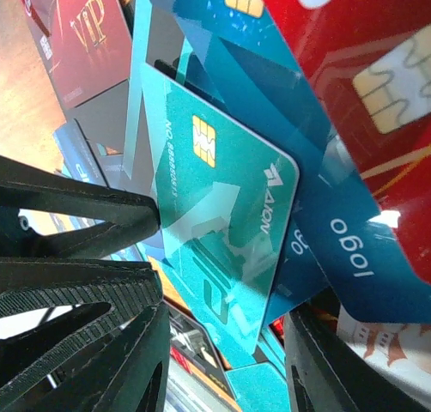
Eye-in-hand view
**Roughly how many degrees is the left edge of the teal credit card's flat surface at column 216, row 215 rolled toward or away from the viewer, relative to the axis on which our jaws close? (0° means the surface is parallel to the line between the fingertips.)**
Away from the viewer by 48 degrees

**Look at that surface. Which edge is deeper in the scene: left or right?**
The left edge

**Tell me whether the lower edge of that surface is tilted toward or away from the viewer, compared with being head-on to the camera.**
Away from the viewer

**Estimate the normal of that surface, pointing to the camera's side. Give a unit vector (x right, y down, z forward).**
(-0.77, 0.44, -0.47)

